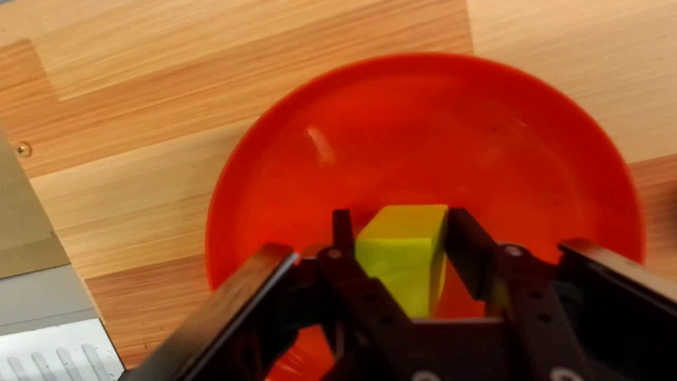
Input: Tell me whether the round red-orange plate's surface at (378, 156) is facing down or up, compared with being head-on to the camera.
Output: Down
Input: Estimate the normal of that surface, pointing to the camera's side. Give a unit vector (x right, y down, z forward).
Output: (-0.13, 0.31, -0.94)
